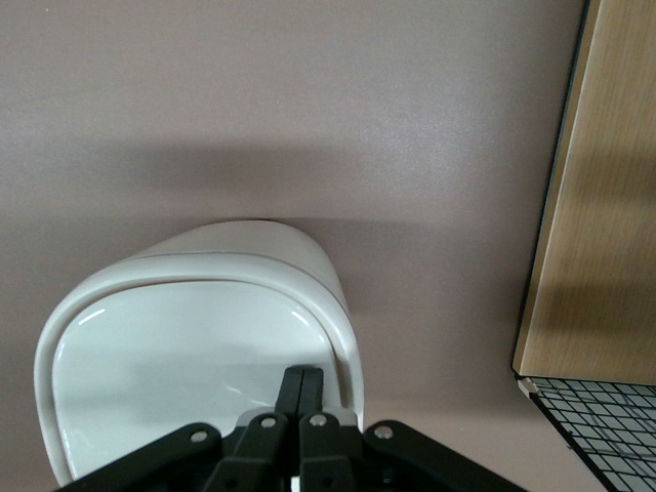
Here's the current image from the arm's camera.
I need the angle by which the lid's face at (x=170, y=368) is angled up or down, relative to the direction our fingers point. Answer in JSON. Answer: {"direction": "down", "degrees": 5}
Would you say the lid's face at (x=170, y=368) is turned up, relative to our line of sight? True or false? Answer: false
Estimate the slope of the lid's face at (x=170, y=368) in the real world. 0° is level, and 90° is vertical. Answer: 1 degree
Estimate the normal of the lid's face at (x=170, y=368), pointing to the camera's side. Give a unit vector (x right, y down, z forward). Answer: [-0.02, 0.21, -0.98]
